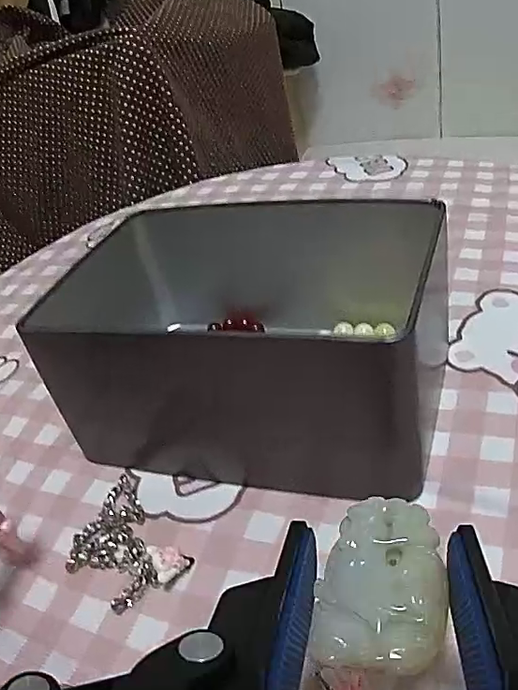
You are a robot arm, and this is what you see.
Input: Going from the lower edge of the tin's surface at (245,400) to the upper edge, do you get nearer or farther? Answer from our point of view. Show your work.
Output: Normal (right, down, forward): x=-0.34, y=0.60, z=-0.72
Result: nearer
